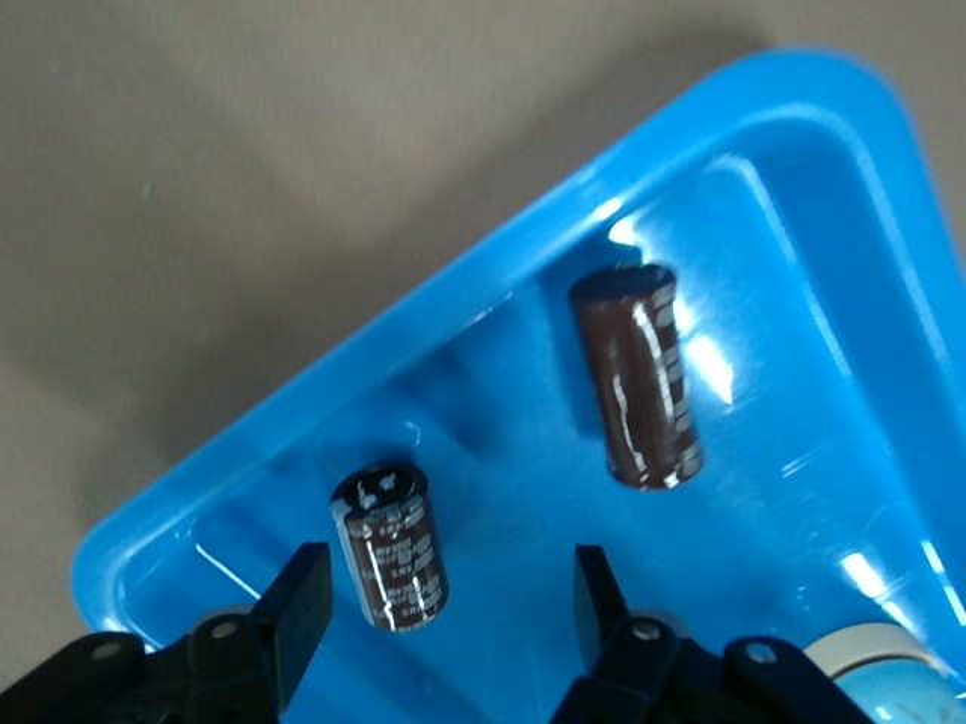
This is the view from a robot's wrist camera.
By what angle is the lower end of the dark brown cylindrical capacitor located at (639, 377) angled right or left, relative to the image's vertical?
Right by 11°
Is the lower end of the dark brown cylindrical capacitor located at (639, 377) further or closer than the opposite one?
Further
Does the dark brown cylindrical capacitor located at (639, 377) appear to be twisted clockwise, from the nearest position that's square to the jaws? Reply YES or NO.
NO
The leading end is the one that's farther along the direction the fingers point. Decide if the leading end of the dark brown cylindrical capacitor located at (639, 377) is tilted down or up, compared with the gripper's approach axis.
Down
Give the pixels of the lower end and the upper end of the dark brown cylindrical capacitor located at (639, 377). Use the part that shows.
(661, 489) and (616, 267)
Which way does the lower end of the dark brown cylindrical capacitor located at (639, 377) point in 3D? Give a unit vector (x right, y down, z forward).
(0.29, 0.87, 0.41)
